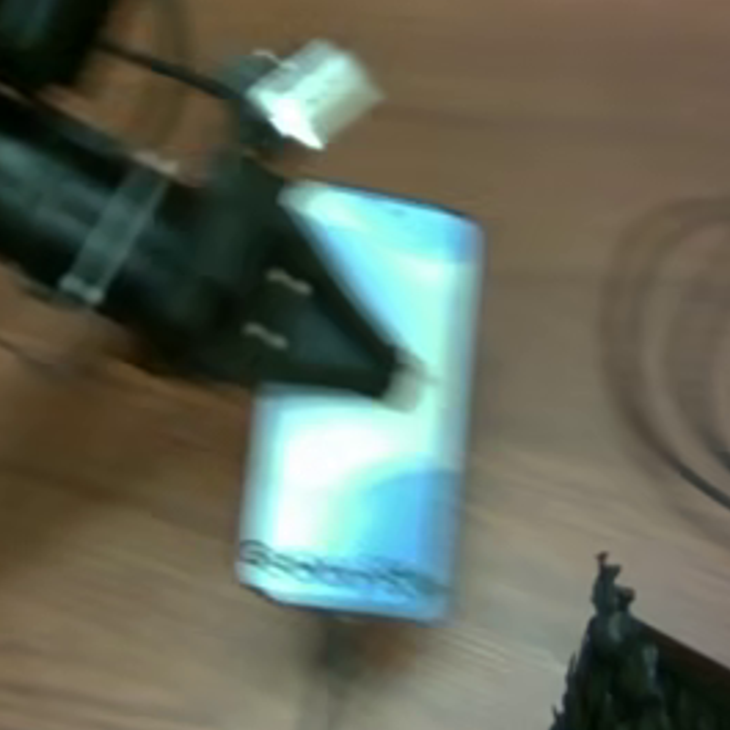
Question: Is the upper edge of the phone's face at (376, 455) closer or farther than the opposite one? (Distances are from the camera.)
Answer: farther

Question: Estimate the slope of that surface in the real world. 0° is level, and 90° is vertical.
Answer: 15°

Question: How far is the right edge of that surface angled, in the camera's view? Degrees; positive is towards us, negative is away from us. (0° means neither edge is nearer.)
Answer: -7

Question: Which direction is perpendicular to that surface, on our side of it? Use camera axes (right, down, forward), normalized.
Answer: [0.10, -0.26, -0.96]

